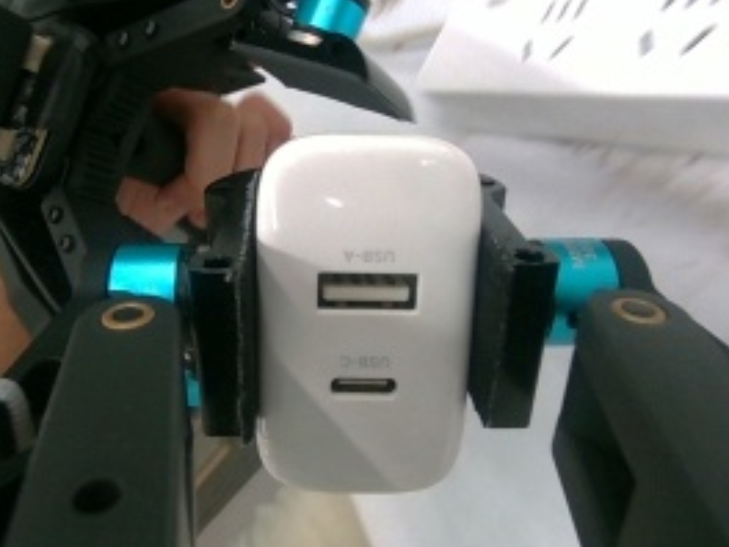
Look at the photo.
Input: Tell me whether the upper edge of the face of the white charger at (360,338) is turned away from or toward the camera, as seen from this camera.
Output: toward
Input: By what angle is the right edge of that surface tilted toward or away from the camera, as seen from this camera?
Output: away by 1 degree
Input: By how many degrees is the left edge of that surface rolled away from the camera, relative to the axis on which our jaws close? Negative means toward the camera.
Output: 5
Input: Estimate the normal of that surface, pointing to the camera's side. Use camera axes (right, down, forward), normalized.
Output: (0.03, 0.26, -0.97)
